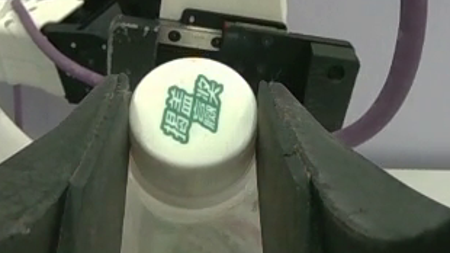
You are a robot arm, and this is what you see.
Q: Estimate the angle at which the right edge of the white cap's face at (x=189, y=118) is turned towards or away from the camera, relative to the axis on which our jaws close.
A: 3° away
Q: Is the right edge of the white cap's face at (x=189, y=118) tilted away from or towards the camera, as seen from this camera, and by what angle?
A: 2° away
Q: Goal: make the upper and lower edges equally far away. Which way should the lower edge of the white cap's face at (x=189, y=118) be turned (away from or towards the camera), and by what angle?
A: turn it 28° away from the camera
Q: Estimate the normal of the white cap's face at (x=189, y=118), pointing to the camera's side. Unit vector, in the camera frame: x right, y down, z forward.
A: [0.08, -0.46, -0.88]
